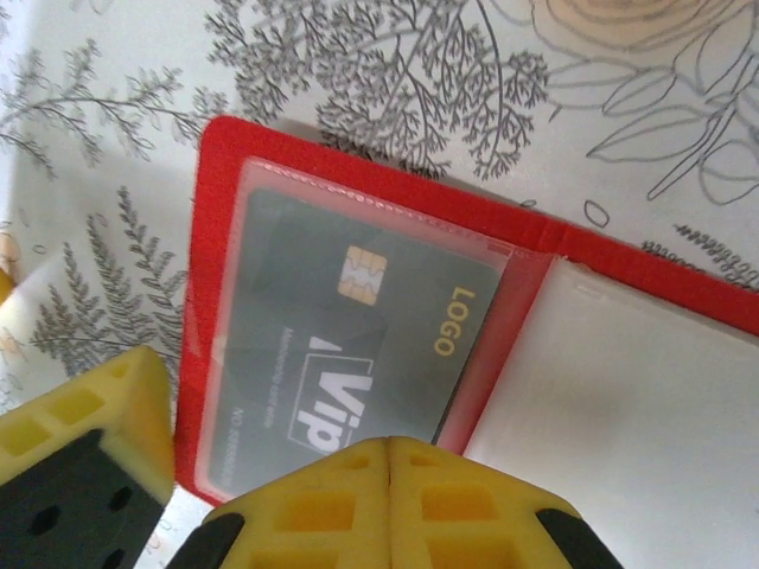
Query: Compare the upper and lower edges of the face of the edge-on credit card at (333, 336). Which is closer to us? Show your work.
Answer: Normal (right, down, forward): x=-0.34, y=0.22, z=-0.92
Result: upper
